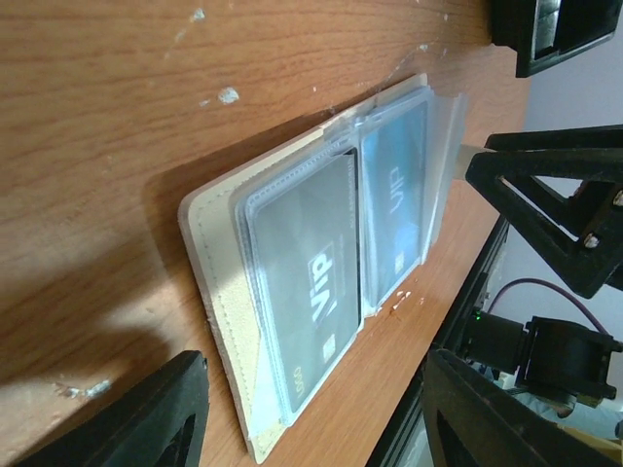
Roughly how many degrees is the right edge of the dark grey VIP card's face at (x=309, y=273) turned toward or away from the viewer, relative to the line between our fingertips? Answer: away by 55 degrees
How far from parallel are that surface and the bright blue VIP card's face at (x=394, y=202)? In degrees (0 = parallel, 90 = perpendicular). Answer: 2 degrees
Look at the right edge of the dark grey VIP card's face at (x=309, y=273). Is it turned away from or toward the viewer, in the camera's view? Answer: away
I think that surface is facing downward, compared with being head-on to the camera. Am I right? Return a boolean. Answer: true
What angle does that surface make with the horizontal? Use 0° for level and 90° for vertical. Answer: 1 degree
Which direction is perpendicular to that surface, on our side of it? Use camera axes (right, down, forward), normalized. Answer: [0.81, 0.22, -0.54]
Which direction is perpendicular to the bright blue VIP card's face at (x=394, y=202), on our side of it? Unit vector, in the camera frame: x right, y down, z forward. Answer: [0.79, 0.23, -0.57]
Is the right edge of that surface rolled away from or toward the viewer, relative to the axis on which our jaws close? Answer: away
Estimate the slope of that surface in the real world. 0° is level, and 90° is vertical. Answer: 3 degrees
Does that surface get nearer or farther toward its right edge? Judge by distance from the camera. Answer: farther
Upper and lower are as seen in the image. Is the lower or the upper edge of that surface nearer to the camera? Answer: upper
